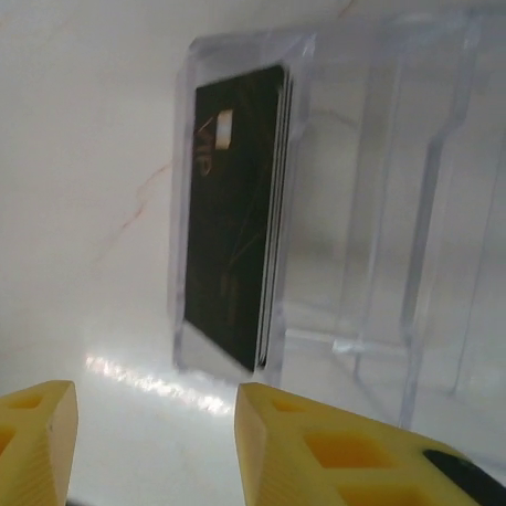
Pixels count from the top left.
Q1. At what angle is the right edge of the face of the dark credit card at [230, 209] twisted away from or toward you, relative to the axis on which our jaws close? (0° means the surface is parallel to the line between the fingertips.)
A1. Toward by 70 deg.

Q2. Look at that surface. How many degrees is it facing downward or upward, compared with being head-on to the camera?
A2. 0 deg.

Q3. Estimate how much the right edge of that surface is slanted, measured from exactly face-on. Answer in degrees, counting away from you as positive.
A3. -60

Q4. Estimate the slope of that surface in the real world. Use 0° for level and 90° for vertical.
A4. 49 deg.

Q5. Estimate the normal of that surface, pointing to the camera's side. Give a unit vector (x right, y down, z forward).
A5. [-0.84, 0.04, -0.54]

